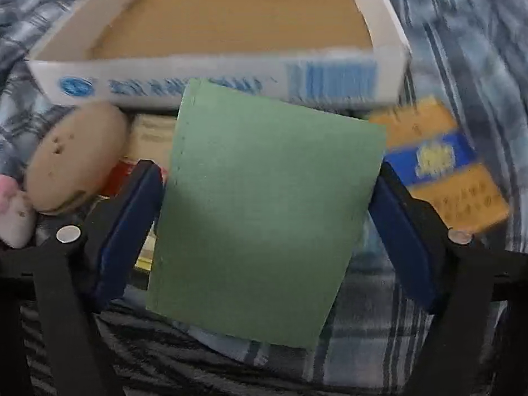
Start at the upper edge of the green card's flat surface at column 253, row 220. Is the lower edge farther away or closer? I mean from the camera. Farther away
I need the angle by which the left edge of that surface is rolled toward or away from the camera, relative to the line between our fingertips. Away from the camera by 6°
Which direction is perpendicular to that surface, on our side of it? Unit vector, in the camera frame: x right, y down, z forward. [-0.09, 0.23, -0.97]
